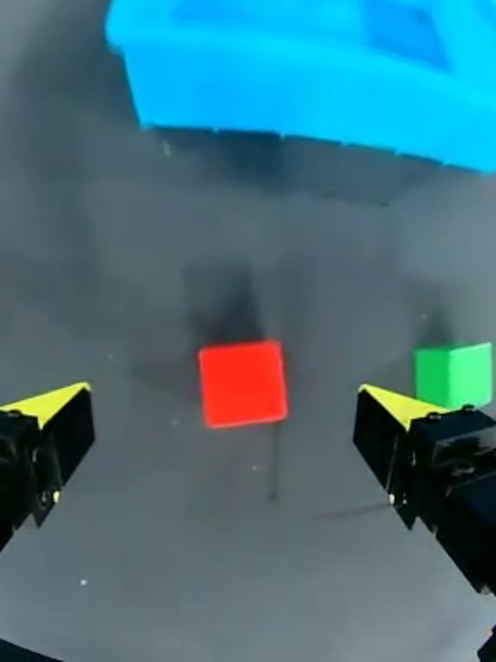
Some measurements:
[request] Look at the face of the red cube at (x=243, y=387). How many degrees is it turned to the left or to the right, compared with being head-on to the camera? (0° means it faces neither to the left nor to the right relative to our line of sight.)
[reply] right by 6°
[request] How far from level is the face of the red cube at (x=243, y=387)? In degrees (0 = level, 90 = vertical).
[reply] 2°
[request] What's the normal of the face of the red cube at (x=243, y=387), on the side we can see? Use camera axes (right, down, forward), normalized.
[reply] x=0.11, y=-0.02, z=-0.99
